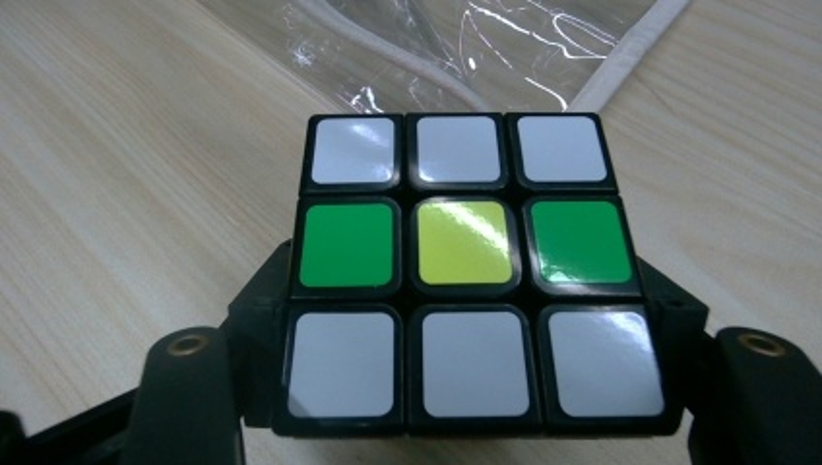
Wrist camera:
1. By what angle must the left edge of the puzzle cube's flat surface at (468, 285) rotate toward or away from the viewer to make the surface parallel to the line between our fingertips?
turn it toward the viewer by 2 degrees
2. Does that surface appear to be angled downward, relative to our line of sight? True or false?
false
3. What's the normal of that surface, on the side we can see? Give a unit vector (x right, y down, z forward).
[-0.02, -0.46, -0.89]
